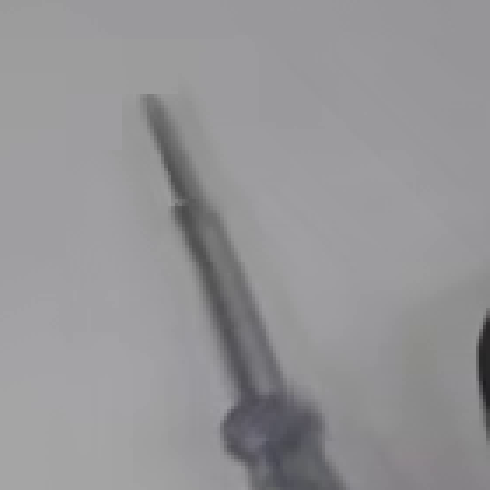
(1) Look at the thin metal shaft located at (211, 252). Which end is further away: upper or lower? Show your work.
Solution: Ends: upper (151, 95); lower (267, 398)
Axis, lower to upper (right, down, forward): [-0.29, -0.77, 0.57]
Result: upper
